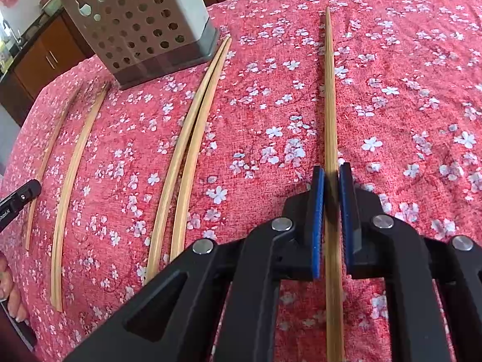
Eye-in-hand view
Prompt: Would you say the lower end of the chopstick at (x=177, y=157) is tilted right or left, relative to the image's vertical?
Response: left

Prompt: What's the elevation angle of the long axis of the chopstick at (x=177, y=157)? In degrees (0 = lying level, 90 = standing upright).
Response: 0 degrees

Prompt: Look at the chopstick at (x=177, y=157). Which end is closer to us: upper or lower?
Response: the lower end

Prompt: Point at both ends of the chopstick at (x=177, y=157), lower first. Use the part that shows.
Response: (x=150, y=284) and (x=227, y=35)

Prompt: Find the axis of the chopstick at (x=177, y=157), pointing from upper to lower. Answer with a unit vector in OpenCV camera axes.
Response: x=-0.17, y=0.91, z=-0.38

